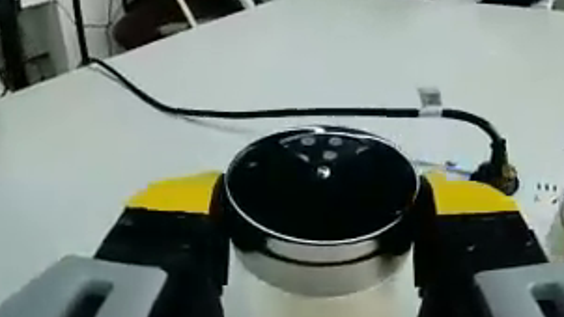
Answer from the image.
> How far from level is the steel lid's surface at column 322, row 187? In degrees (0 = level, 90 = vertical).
4°.
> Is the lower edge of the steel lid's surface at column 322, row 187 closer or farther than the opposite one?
Closer.
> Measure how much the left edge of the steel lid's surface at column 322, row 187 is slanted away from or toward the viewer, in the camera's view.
Away by 1°.
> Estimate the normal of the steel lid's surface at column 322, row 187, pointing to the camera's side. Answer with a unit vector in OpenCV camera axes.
x=-0.06, y=-0.77, z=-0.63
